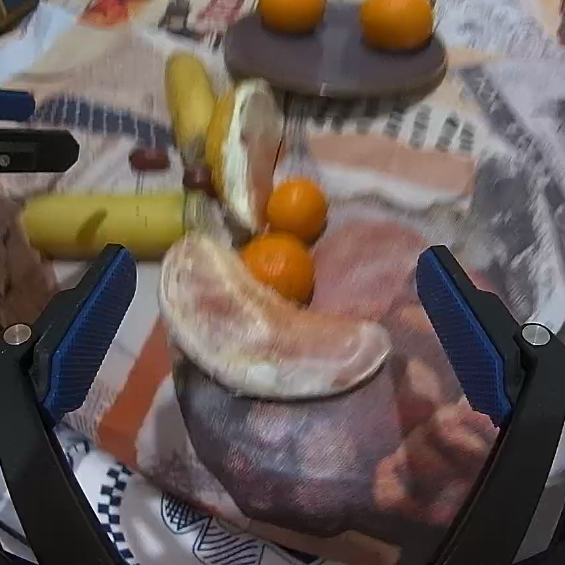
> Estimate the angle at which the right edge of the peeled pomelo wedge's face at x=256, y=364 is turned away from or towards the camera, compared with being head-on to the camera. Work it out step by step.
Normal (right, down, forward): [-0.08, -0.23, -0.97]
Result: Towards by 8 degrees
